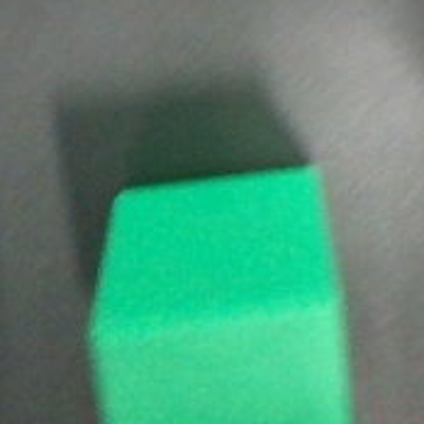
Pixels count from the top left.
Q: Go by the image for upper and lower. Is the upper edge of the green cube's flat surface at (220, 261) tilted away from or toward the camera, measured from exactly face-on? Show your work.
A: Normal (right, down, forward): (-0.09, -0.82, -0.57)
Result: Away
